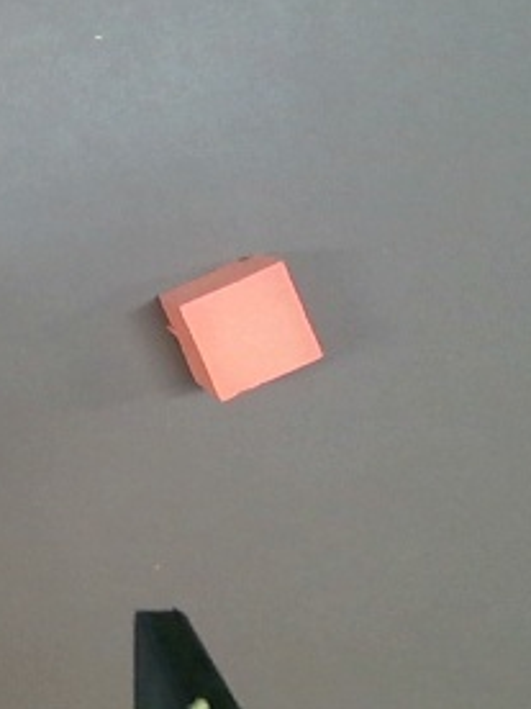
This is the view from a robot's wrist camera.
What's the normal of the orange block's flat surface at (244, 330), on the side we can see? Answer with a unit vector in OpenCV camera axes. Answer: x=0.26, y=0.18, z=-0.95
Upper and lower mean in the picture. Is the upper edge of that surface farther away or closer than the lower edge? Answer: Closer
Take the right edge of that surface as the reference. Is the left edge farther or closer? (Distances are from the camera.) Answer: Closer
